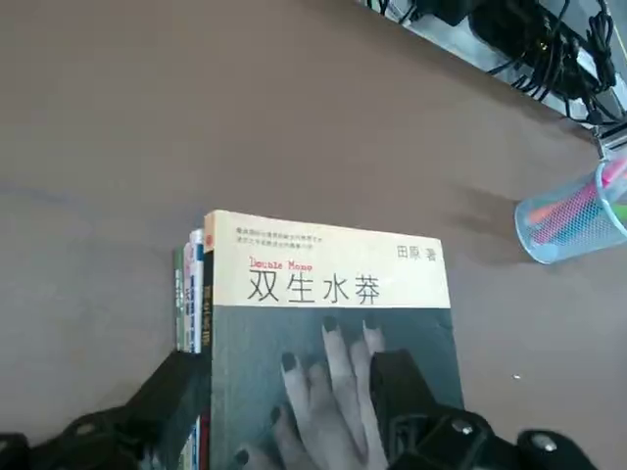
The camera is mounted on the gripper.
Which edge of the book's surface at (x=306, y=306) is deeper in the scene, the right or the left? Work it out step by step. Normal (right, down, forward): (0.49, -0.30, -0.82)
Result: right
